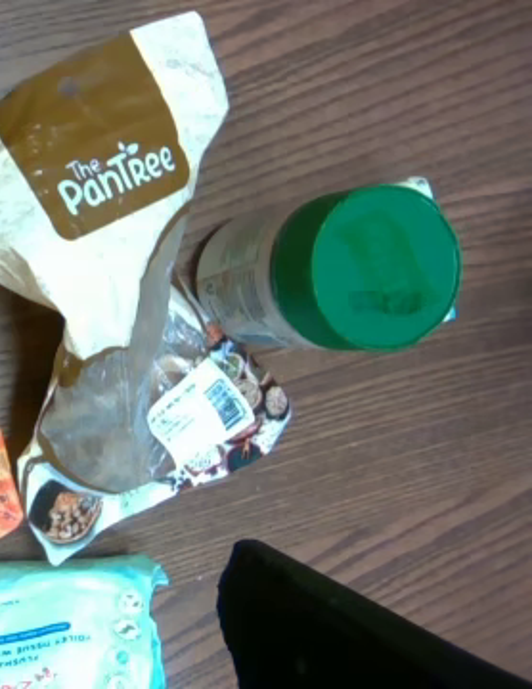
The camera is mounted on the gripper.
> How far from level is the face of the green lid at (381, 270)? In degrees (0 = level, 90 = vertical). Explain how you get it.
Normal (right, down, forward): (0.60, 0.04, -0.80)
Up: (0.58, 0.03, -0.81)
Result: 1 deg
